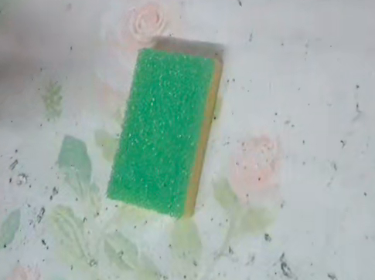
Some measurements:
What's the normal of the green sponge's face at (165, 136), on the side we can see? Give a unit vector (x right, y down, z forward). x=-0.39, y=-0.09, z=-0.92
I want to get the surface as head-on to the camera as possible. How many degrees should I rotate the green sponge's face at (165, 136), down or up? Turn it down by 6 degrees.
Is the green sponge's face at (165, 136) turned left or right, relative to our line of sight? Left.
